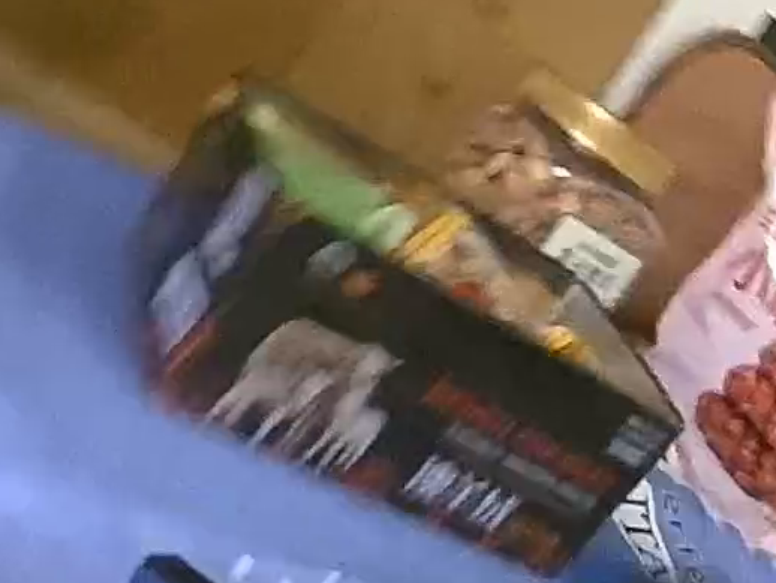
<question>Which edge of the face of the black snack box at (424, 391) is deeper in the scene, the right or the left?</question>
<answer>Right</answer>
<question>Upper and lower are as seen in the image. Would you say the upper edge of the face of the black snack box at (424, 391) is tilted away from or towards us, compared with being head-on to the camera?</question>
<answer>Towards</answer>
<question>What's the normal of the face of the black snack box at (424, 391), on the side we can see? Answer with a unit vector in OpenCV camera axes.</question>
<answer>[0.26, 0.50, -0.83]</answer>
